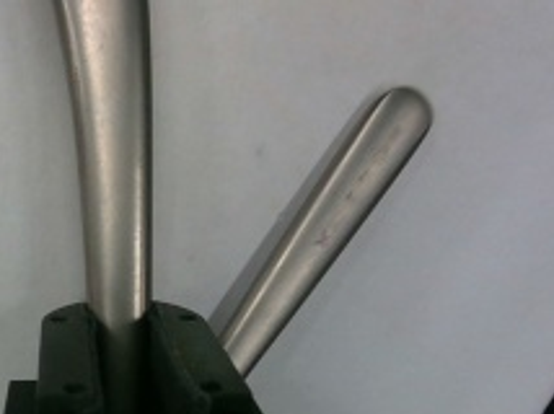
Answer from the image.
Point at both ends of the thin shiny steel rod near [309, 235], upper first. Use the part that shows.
[415, 91] and [219, 357]
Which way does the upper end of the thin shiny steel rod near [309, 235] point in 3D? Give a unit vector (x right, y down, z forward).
[0.54, -0.79, 0.30]
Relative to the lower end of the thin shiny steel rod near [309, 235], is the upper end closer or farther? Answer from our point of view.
Farther.
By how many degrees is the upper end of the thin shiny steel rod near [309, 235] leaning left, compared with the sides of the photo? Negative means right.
-36
